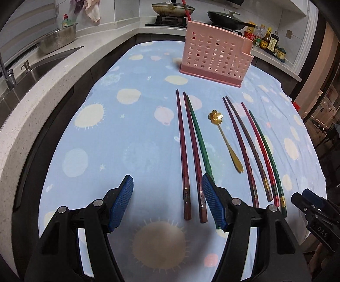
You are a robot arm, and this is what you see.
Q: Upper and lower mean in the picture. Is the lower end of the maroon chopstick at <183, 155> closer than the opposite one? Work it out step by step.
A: Ends: lower <188, 220>; upper <176, 89>
Axis, upper to lower (right, down, forward): (0.03, 0.83, -0.56)
Result: yes
